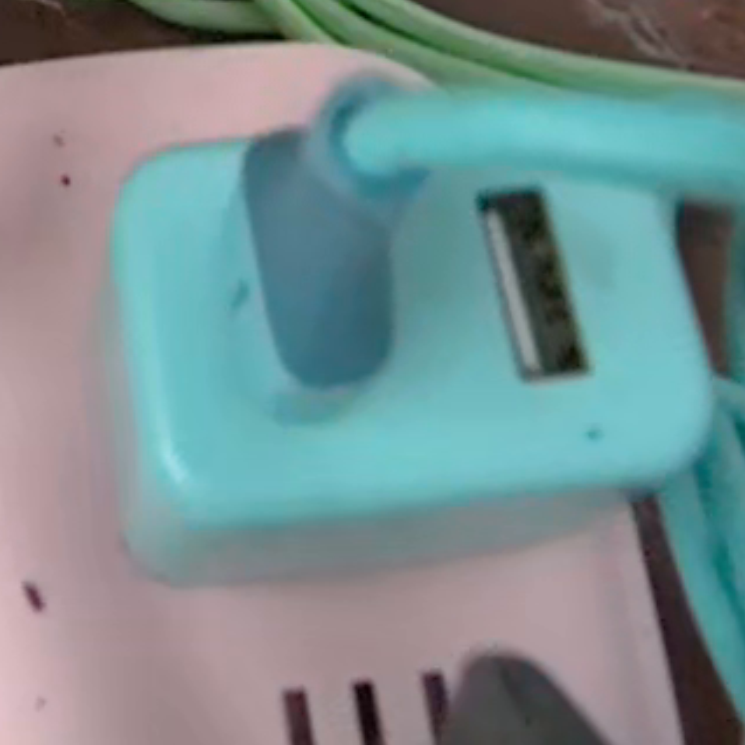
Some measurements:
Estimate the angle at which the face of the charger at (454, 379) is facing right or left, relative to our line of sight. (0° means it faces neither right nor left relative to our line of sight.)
Right by 14 degrees
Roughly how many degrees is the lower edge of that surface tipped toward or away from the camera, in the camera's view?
Toward by 4 degrees
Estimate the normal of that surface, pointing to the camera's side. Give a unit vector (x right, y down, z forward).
x=0.20, y=-0.07, z=-0.98
